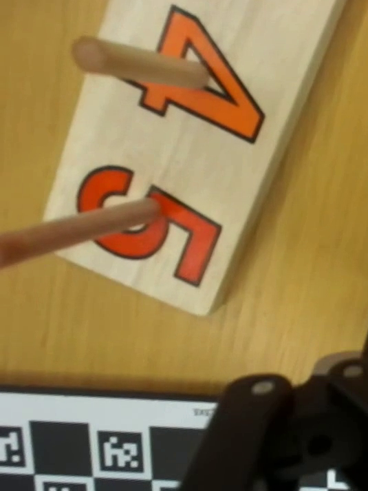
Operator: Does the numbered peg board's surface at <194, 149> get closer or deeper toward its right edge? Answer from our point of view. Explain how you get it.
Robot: Normal (right, down, forward): (-0.44, 0.24, -0.87)
Result: closer
